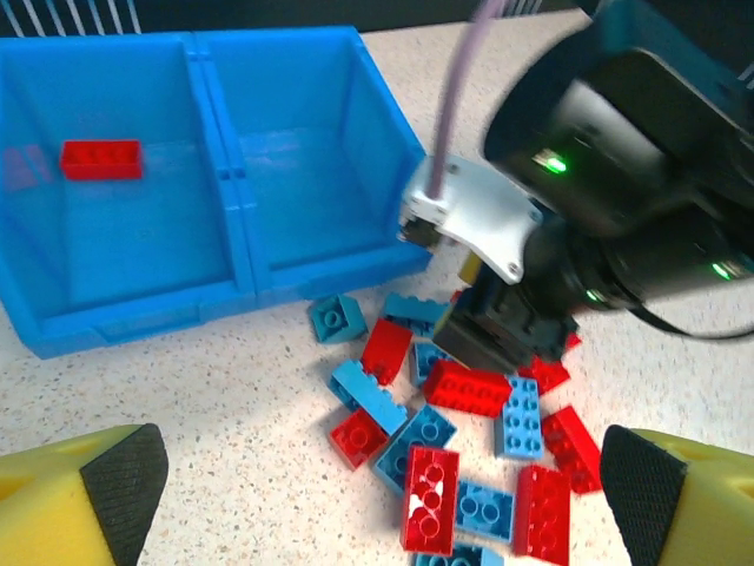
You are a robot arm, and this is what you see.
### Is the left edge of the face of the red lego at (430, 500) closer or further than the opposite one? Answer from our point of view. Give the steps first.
Normal (right, down, forward): x=0.09, y=-0.34, z=-0.94
Result: closer

